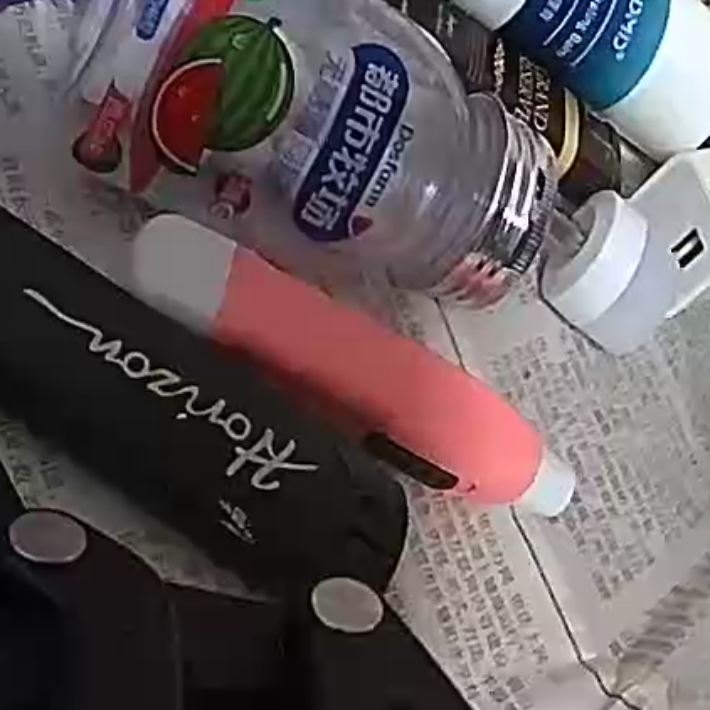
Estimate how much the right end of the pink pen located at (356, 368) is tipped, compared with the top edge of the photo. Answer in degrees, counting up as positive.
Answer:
-32
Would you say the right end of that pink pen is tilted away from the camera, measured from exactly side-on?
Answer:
Yes.
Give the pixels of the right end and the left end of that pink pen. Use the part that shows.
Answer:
(567, 504) and (135, 234)
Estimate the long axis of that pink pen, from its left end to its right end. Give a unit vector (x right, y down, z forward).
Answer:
(0.78, 0.47, 0.41)
